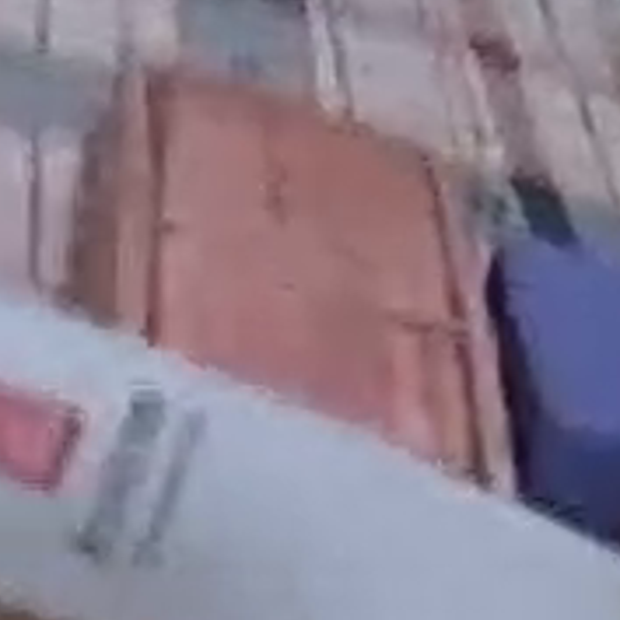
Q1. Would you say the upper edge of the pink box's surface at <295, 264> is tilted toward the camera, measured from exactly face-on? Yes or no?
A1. No

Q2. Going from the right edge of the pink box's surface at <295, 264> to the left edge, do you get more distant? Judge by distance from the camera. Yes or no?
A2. No

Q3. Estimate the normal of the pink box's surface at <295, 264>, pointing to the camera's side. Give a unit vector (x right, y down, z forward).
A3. x=0.35, y=-0.80, z=-0.49

